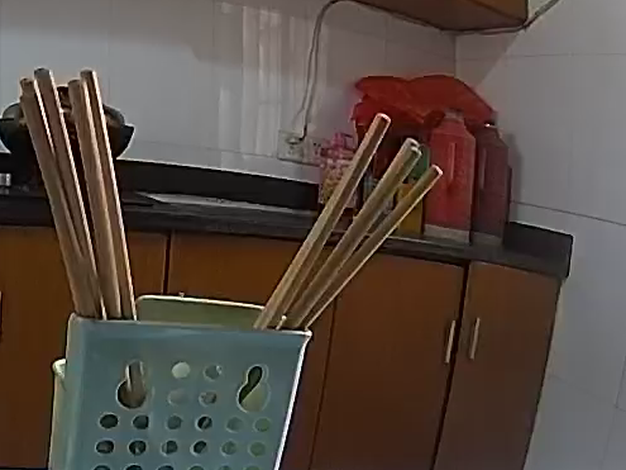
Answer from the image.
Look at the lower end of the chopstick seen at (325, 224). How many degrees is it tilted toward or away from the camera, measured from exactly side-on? Away by 7°.
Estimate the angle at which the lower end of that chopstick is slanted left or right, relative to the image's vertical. Left by 29°.
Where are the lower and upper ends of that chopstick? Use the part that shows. (262, 333) and (384, 114)
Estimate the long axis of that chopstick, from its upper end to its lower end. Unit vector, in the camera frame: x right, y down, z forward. x=-0.51, y=0.85, z=0.14
